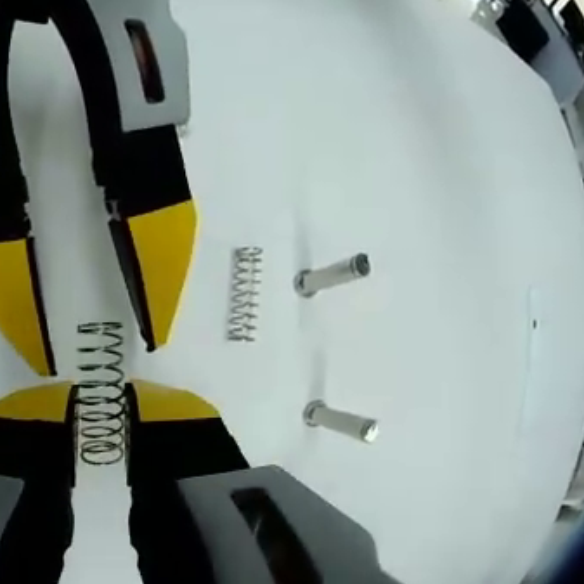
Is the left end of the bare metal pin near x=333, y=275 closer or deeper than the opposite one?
deeper
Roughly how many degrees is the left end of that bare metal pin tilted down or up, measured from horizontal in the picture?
18 degrees down
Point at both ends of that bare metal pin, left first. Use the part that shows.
x=295, y=287 and x=370, y=263
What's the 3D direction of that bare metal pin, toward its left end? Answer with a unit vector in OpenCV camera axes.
(-0.47, 0.11, 0.87)
